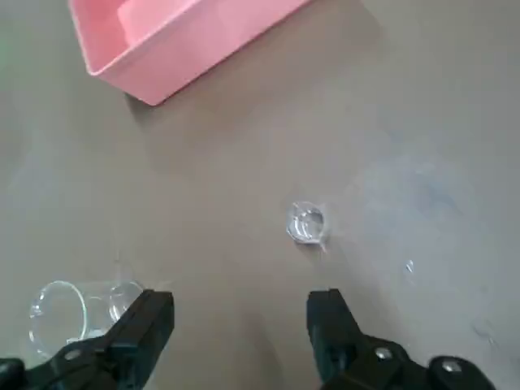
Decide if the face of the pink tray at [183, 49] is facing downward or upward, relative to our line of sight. Down
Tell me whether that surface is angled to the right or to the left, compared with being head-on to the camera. Right
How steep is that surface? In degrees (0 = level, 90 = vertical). 84°
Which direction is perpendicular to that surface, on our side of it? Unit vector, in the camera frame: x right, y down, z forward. [0.42, 0.87, -0.25]
